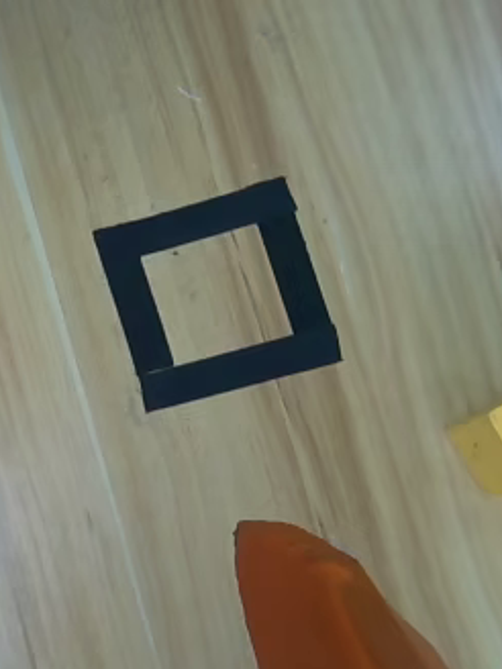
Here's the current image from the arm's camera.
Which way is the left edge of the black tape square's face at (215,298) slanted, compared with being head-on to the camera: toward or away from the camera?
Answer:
Toward the camera
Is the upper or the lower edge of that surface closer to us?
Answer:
The lower edge
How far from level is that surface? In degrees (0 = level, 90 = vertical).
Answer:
0°
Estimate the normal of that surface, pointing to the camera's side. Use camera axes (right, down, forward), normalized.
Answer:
x=0.21, y=-0.28, z=-0.94
